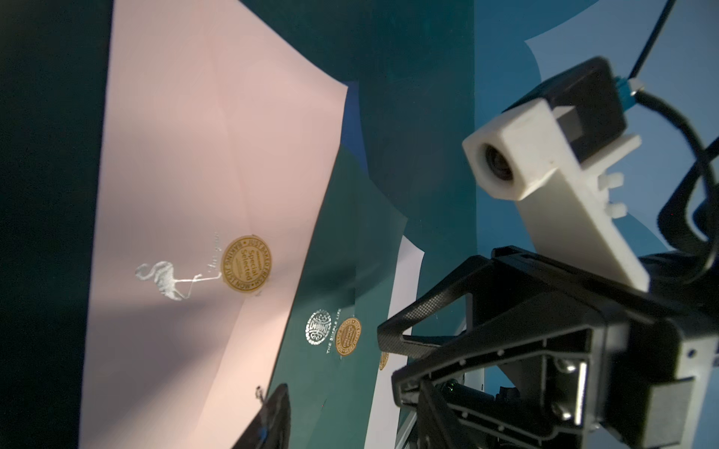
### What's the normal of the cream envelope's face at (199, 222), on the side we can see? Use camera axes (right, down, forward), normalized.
x=0.80, y=0.02, z=-0.60

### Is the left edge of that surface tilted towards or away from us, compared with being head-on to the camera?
Towards

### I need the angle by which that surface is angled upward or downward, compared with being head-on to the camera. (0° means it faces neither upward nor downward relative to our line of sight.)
0 degrees

